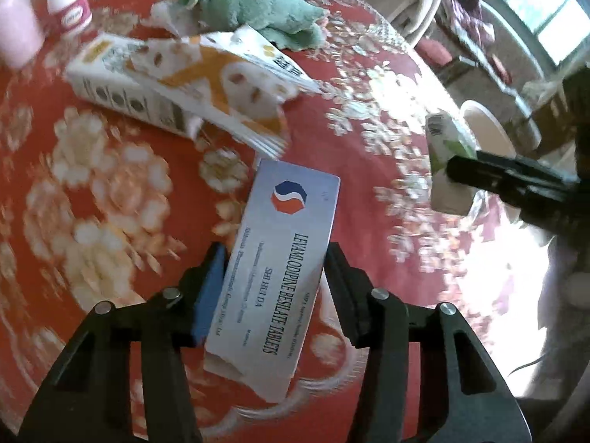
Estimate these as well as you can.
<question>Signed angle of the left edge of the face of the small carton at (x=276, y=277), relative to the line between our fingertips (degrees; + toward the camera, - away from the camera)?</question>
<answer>0</answer>
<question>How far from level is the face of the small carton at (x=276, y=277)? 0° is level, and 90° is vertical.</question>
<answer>12°</answer>
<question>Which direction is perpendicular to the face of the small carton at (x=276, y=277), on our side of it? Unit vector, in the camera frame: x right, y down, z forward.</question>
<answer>(0.08, -0.29, -0.95)</answer>
